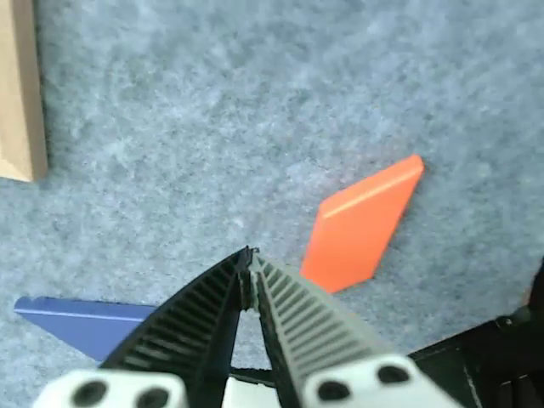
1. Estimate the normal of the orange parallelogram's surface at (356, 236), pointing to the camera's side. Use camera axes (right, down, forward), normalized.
x=-0.09, y=0.57, z=-0.82
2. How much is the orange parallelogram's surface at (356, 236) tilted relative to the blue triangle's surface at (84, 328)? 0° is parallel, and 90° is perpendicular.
1 degree
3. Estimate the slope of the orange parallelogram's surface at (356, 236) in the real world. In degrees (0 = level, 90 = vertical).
2 degrees
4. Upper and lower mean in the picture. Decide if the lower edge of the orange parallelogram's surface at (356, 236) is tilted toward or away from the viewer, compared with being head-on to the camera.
away
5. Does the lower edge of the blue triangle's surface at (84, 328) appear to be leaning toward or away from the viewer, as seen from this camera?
away
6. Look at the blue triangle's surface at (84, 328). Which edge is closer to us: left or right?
right
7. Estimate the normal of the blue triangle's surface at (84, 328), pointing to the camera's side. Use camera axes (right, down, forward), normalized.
x=-0.09, y=0.55, z=-0.83
